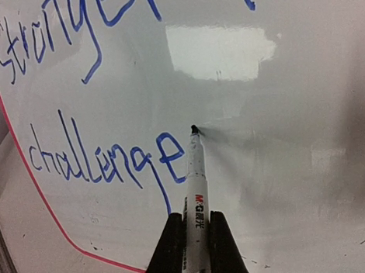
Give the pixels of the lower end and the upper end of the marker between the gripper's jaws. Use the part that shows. x=197, y=272 and x=195, y=125
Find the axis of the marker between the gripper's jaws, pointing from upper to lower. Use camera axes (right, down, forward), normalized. [-0.04, 0.57, -0.82]
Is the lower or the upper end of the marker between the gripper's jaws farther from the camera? upper
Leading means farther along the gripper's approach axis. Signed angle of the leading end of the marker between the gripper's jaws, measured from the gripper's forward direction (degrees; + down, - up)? 2
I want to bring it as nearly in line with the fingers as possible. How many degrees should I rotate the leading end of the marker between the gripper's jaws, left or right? turn it 1° right
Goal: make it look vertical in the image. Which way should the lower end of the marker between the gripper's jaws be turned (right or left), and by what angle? turn it 1° left
